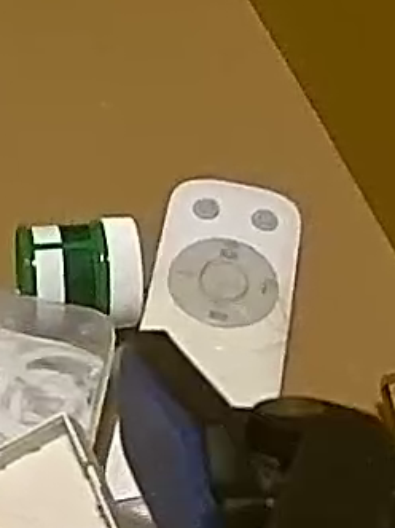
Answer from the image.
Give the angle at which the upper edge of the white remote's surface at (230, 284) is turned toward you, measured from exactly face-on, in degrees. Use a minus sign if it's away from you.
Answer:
-37
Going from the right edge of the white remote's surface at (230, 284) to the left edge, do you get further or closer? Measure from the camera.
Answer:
Closer
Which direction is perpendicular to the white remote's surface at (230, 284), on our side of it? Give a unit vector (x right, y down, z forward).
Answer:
(0.13, -0.61, -0.78)
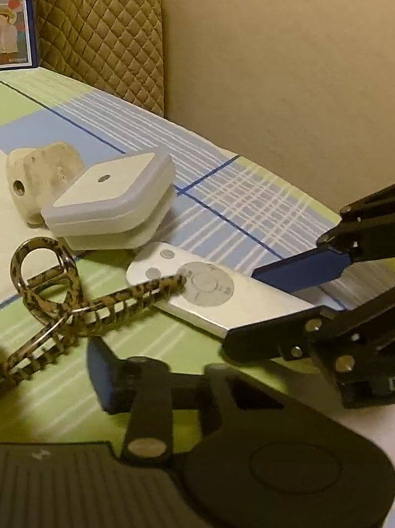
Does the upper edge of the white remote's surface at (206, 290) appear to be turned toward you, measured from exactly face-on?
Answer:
No
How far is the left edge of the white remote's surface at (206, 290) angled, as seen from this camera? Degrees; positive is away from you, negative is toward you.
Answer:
-6
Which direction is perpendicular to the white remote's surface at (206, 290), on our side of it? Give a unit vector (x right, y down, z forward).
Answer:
(0.05, -0.70, -0.71)
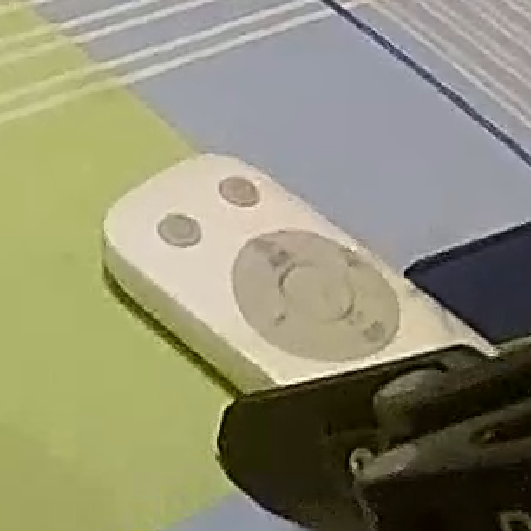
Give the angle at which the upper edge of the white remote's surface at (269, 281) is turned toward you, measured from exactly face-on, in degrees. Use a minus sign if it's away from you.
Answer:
-36
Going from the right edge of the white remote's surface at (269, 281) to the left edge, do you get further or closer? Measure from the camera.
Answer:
Closer
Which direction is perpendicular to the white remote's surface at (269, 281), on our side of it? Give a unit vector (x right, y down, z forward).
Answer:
(0.11, -0.60, -0.79)
